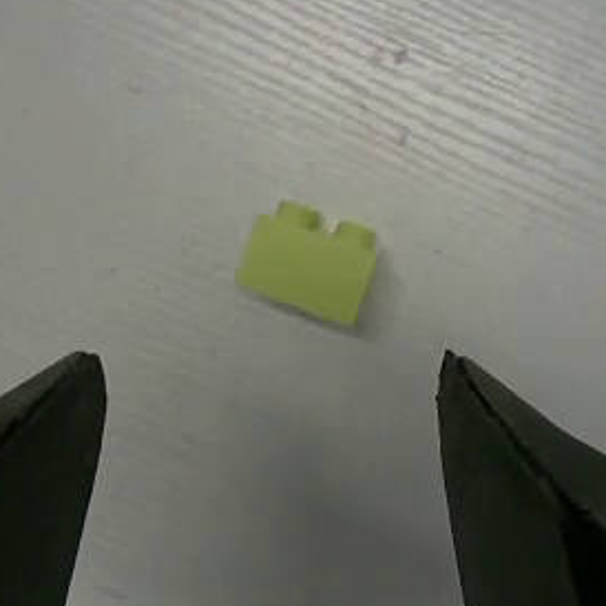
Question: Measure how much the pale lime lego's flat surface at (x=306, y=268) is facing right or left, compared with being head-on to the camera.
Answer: Left by 9°

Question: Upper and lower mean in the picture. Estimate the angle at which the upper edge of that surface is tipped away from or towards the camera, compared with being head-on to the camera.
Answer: Towards the camera by 4°

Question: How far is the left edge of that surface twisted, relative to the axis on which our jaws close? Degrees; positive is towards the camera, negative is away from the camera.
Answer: -9

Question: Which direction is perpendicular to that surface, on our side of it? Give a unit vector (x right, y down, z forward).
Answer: x=-0.16, y=0.11, z=-0.98

